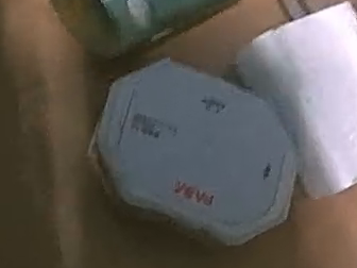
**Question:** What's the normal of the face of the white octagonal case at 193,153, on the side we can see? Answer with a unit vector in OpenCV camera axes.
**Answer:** x=0.29, y=-0.29, z=-0.91

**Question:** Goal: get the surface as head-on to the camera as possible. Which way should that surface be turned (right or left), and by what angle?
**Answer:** Turn it 19 degrees left

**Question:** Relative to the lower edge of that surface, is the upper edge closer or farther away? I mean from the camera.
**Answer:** Farther away

